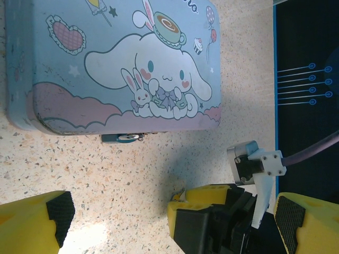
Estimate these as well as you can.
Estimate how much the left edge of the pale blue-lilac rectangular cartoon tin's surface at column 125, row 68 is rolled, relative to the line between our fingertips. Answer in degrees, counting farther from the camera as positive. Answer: -49
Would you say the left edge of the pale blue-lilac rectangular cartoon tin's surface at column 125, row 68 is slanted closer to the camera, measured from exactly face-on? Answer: Yep
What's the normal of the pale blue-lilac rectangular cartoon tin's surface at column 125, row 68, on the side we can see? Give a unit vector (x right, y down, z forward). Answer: [0.74, -0.01, -0.67]
